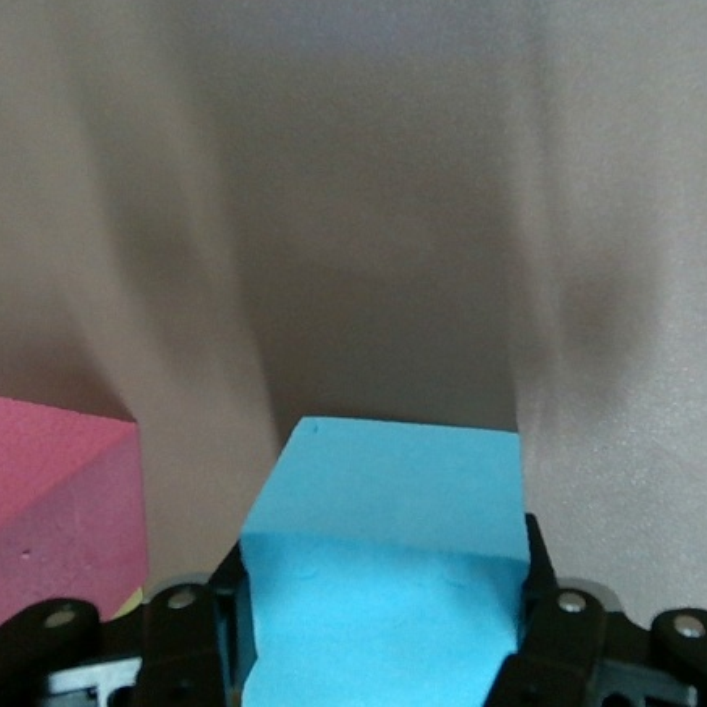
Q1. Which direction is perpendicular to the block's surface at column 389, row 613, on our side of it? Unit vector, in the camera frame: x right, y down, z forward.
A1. [-0.20, 0.30, -0.93]

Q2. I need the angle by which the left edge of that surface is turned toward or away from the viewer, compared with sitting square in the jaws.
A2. away from the viewer by 4°

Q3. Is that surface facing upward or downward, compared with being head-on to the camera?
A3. downward

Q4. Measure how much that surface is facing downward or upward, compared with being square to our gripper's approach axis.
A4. downward by 10°

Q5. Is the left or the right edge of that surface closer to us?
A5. the right edge

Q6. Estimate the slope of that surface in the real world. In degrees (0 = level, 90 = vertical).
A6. 6°

